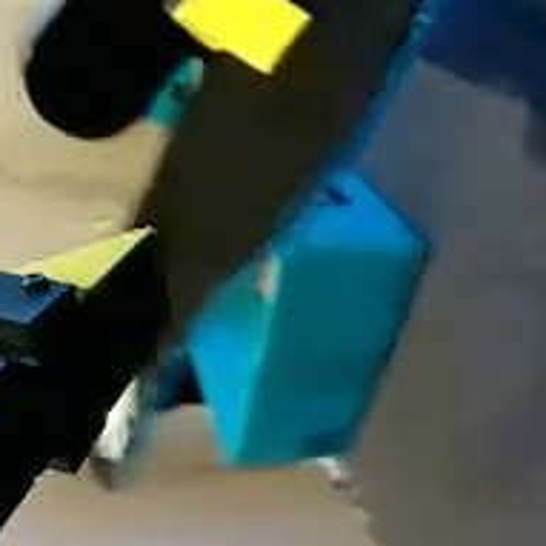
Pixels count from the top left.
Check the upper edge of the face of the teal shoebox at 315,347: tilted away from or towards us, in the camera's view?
towards
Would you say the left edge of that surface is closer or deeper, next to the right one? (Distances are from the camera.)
closer
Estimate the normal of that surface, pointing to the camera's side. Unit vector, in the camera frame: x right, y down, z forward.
x=0.29, y=0.55, z=-0.78
